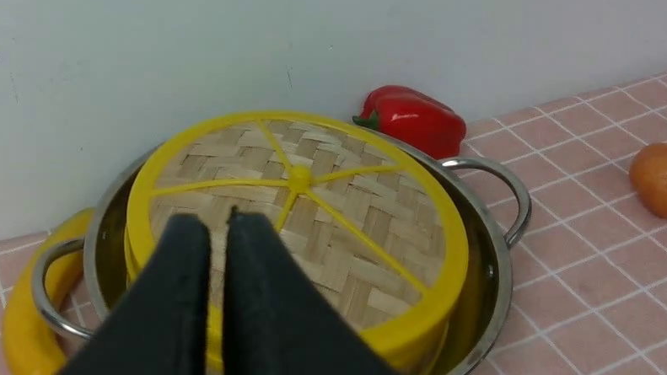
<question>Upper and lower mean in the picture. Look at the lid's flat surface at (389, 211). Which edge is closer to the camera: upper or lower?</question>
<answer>the lower edge</answer>
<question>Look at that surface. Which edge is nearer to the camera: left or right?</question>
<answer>the left edge</answer>
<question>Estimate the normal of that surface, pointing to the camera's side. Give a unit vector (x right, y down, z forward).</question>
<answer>[0.21, -0.74, -0.63]</answer>
